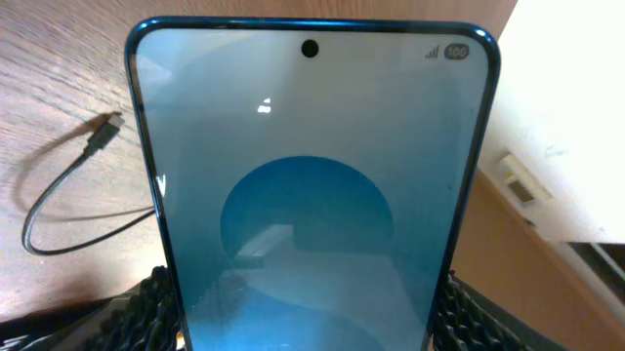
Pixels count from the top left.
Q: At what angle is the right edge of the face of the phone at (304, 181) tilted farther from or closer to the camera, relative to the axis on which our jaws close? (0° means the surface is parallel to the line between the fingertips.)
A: 0 deg
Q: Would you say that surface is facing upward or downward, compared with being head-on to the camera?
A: down
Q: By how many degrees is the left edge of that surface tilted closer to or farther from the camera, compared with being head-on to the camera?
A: 2 deg farther
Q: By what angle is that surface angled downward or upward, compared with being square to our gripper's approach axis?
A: 6 deg up
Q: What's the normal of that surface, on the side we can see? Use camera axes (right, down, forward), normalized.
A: x=0.00, y=0.35, z=-0.94
